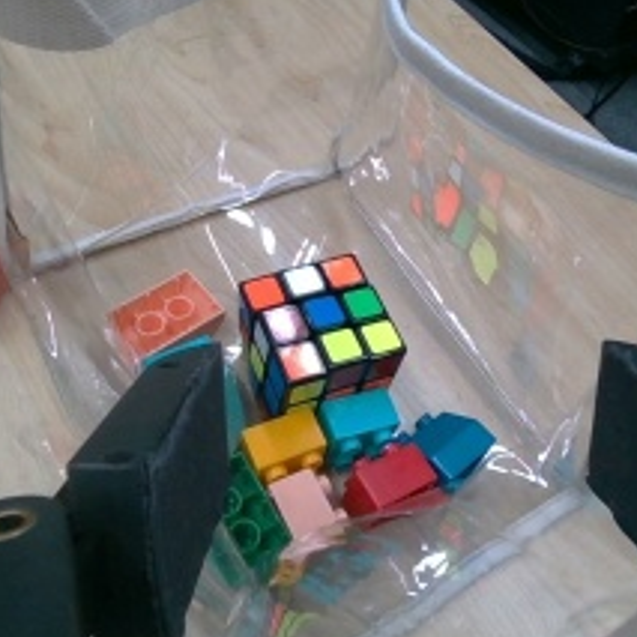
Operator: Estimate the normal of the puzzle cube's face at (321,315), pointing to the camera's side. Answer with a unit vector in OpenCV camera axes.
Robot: x=0.14, y=-0.57, z=-0.81
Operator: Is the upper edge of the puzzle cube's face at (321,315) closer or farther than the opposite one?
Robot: farther
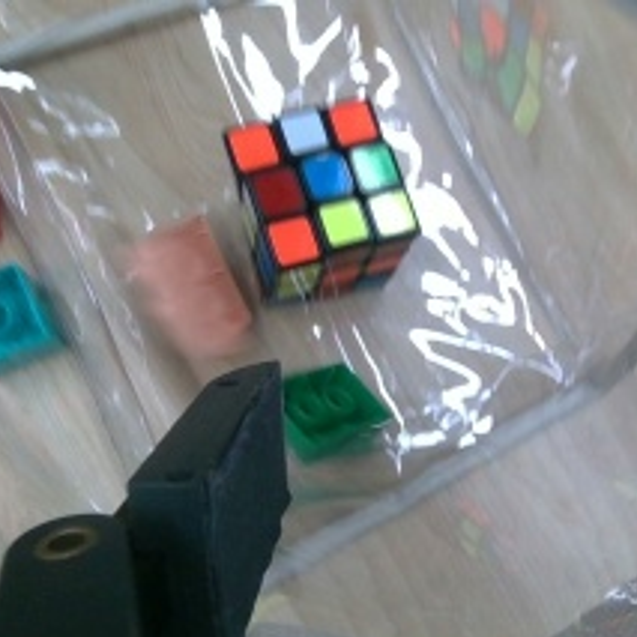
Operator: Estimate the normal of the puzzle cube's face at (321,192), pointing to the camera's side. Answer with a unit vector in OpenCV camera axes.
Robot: x=0.09, y=-0.24, z=-0.97
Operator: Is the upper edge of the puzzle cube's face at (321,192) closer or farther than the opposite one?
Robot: farther
